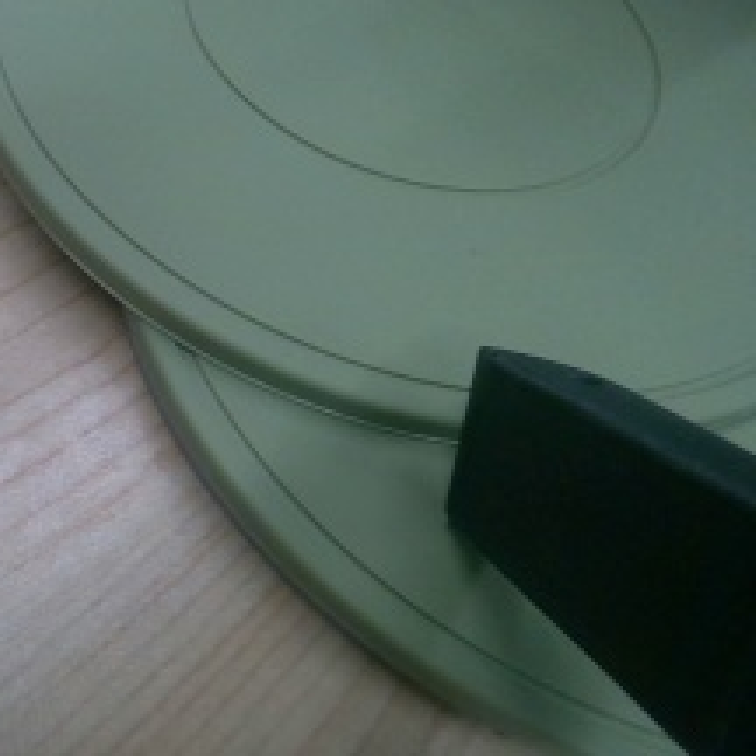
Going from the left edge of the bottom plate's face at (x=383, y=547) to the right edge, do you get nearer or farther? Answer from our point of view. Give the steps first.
Normal (right, down, forward): (0.38, -0.35, -0.86)
Result: Farther.
